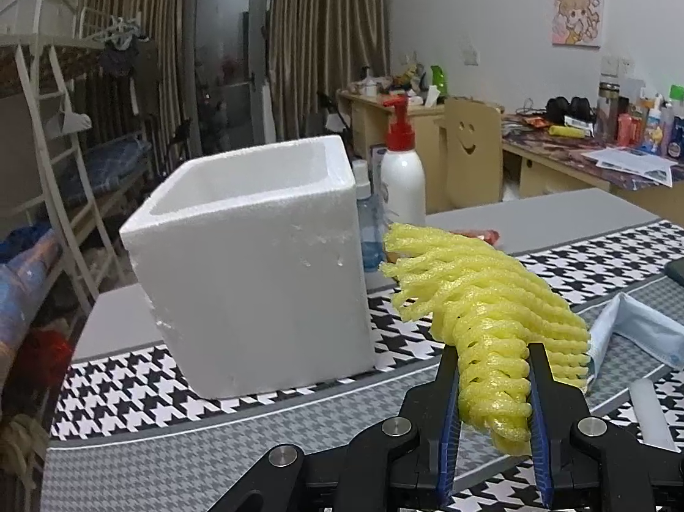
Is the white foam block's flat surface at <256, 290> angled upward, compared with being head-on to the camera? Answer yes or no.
no

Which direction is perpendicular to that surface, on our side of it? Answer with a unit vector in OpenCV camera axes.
x=0.09, y=0.47, z=-0.88

